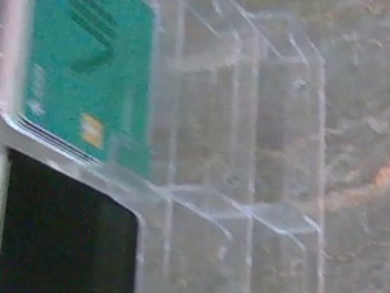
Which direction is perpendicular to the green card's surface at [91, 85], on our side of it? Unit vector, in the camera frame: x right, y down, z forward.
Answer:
[0.76, -0.24, -0.60]
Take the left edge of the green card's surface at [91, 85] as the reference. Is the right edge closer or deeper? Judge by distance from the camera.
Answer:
Deeper
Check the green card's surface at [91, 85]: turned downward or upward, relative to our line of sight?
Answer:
Upward
